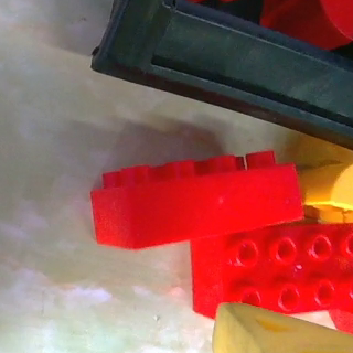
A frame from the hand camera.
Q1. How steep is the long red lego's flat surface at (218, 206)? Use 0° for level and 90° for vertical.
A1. 3°

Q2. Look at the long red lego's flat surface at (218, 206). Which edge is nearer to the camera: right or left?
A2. the left edge

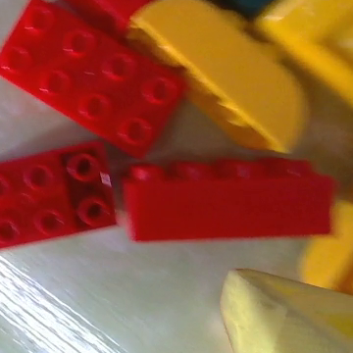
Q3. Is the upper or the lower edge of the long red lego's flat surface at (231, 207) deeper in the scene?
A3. the lower edge

